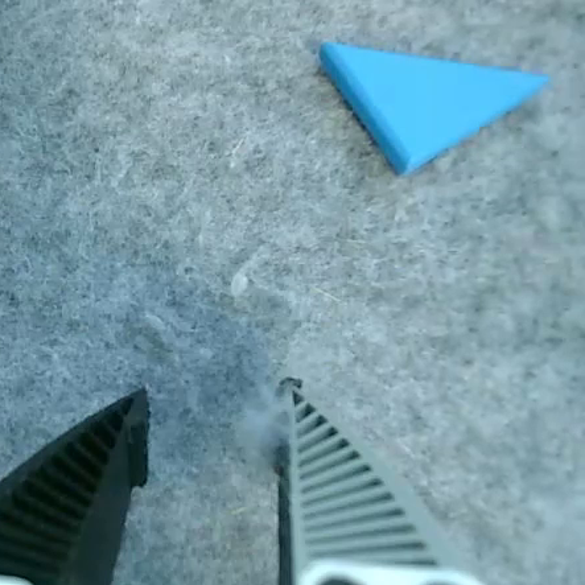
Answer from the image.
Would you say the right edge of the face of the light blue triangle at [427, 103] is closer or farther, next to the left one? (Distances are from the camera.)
farther
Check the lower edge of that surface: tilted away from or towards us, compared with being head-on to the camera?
towards us
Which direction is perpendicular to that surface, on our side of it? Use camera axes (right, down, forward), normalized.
[0.10, -0.18, -0.98]
